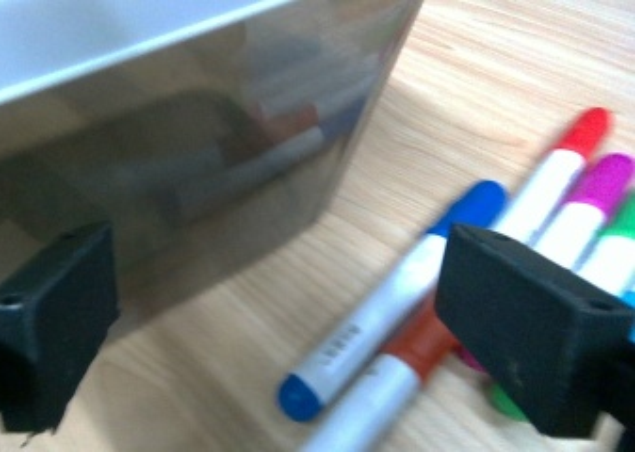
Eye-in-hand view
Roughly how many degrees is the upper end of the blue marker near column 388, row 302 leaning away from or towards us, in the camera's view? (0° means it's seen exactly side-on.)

away by 35 deg

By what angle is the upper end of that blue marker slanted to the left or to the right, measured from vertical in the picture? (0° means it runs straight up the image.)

right by 40 deg

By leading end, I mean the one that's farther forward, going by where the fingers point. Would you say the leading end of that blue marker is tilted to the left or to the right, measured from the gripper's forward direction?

right

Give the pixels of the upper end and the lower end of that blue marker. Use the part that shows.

column 490, row 179 and column 290, row 418

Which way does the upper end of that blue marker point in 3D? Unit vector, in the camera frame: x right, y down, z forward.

(0.61, -0.59, 0.53)

